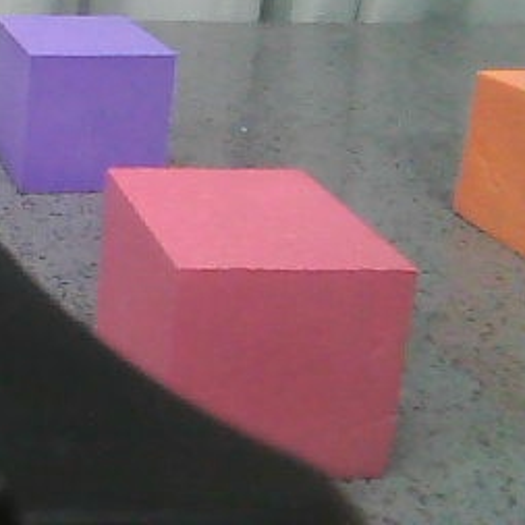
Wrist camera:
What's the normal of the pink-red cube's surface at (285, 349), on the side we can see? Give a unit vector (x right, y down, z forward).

(0.37, 0.45, -0.81)

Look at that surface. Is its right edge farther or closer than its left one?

farther

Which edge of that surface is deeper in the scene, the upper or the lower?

lower

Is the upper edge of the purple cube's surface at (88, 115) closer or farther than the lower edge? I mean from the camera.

closer

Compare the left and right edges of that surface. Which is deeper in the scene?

right

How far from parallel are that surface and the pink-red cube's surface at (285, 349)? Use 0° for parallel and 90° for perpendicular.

3°

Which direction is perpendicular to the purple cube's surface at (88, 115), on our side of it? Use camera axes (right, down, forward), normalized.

(0.41, 0.47, -0.78)

